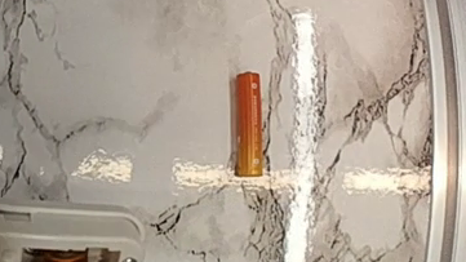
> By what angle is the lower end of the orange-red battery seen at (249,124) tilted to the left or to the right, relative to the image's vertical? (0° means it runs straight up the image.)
2° right.
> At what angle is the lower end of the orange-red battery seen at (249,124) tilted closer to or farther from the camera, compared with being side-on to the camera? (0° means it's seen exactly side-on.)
4° closer.
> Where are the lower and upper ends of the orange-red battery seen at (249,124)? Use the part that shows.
(250,176) and (246,72)
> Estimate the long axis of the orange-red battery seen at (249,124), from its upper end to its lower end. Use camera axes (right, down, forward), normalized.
(0.04, 1.00, -0.06)
